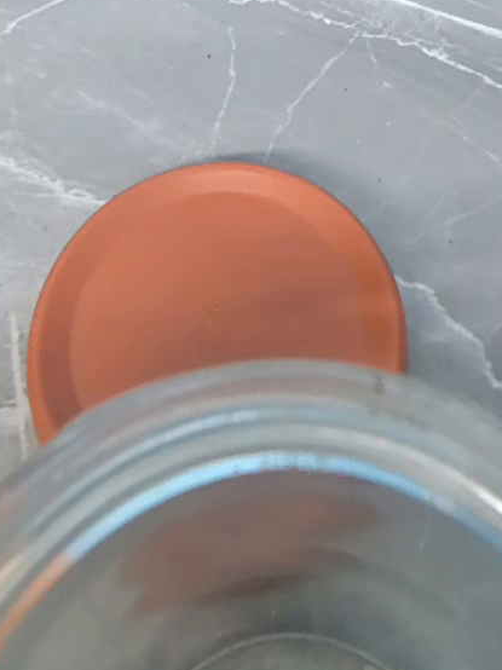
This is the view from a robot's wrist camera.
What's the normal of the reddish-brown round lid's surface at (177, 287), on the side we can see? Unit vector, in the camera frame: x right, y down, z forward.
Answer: x=0.03, y=-0.38, z=-0.93
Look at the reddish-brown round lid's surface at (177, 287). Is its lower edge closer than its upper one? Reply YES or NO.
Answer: YES
